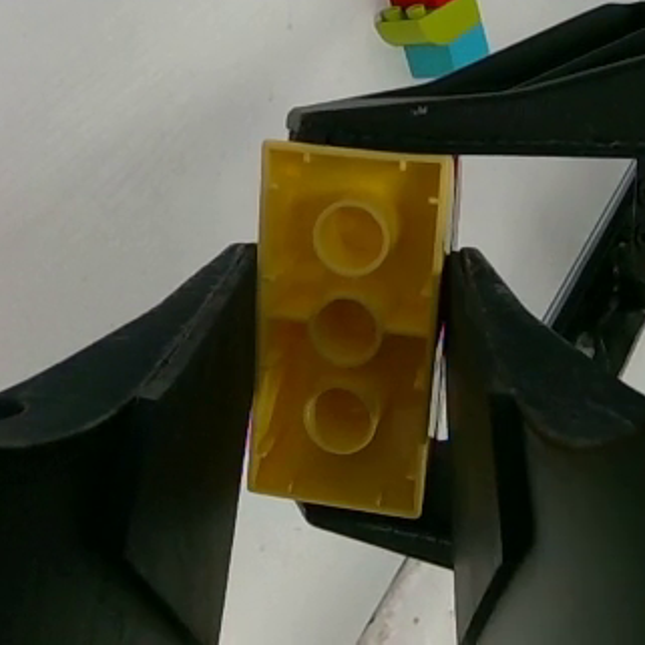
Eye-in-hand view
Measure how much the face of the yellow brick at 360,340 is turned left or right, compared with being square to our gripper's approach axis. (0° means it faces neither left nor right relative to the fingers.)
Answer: 7° left
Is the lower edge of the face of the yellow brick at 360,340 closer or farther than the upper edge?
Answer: farther
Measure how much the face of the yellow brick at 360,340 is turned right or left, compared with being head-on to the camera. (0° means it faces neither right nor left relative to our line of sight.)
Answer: 6° left
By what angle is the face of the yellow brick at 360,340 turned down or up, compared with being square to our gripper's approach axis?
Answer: 44° up
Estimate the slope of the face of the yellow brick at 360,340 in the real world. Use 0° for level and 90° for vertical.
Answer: 51°
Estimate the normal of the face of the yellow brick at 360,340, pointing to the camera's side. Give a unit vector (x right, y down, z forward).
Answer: x=-0.15, y=0.29, z=-0.95
